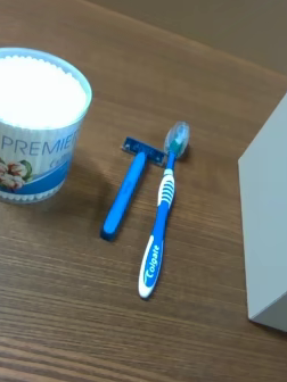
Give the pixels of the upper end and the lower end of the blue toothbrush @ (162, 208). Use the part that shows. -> (179, 121) and (145, 298)
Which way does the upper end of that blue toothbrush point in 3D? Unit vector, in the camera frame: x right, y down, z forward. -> (0.18, -0.70, 0.69)
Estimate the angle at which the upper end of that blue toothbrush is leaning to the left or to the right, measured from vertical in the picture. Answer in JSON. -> {"direction": "right", "degrees": 11}
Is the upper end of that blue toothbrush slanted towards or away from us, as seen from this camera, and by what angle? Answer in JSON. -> {"direction": "away", "degrees": 45}
